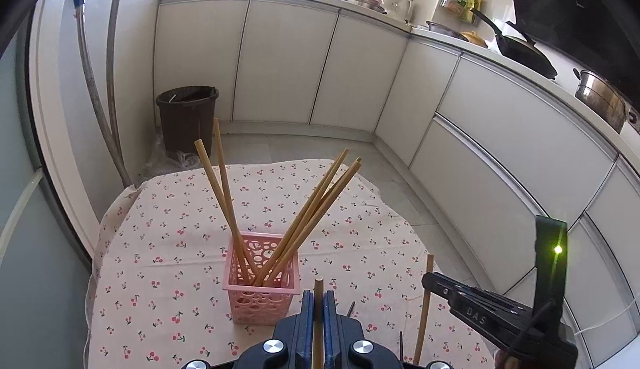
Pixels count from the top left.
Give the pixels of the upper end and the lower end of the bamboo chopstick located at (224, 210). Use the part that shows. (199, 139) and (253, 279)
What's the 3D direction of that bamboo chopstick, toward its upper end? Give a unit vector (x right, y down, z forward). [-0.25, -0.94, -0.21]
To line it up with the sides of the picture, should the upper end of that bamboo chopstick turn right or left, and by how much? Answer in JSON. {"turn": "right", "degrees": 21}
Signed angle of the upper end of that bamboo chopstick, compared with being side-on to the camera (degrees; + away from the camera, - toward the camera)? -12
